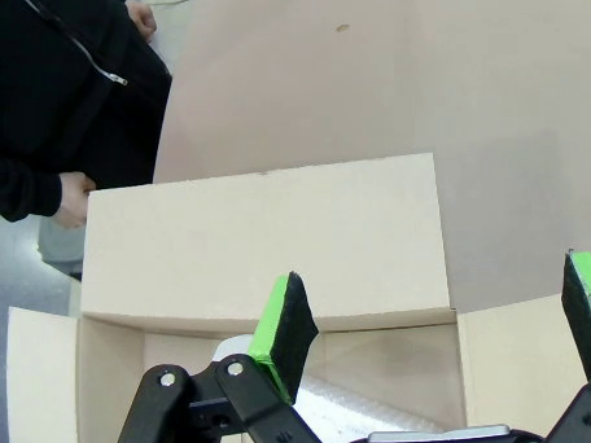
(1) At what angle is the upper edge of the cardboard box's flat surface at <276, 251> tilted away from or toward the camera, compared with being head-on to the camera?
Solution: 11° away from the camera
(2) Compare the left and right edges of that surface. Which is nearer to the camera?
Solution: The right edge
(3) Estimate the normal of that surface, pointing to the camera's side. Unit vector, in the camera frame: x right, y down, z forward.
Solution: [-0.34, -0.24, -0.91]
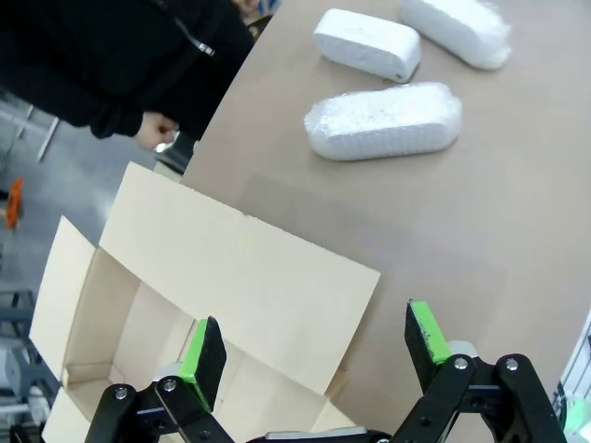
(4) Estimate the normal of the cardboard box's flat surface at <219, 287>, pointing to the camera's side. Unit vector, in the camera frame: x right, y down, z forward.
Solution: [-0.35, -0.18, -0.92]
